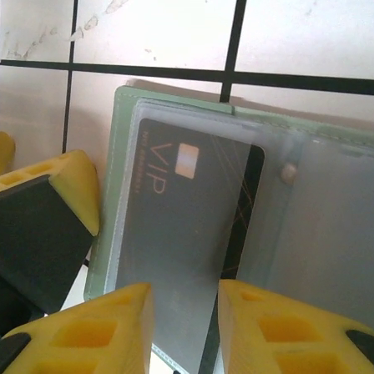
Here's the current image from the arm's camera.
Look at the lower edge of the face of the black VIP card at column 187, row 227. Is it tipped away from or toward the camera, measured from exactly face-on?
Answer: Away
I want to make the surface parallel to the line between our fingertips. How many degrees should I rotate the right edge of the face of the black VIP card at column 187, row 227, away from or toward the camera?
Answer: Turn it 40 degrees away from the camera
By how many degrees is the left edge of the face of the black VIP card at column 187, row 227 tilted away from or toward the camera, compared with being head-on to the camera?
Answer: 40 degrees away
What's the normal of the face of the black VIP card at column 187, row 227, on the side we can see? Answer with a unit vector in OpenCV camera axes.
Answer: x=-0.63, y=0.08, z=-0.77
